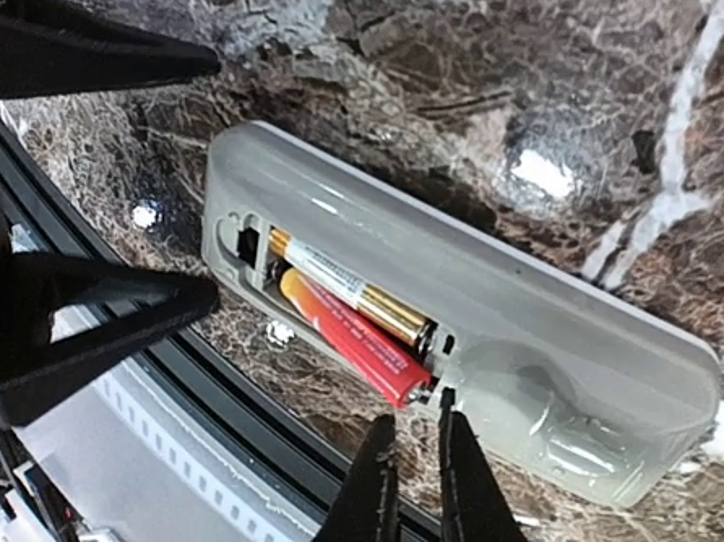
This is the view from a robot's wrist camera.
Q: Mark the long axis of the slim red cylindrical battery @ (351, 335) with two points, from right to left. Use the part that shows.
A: (421, 393) and (283, 274)
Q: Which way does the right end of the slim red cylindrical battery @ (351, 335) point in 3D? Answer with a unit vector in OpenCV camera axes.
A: x=0.69, y=0.55, z=-0.47
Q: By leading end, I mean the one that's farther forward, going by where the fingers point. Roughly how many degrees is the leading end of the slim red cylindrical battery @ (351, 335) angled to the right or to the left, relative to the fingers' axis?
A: Left by 49°.
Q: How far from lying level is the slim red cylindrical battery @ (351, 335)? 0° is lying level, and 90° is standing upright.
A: 12°.
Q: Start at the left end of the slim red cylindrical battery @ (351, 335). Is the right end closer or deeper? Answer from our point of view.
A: Closer.
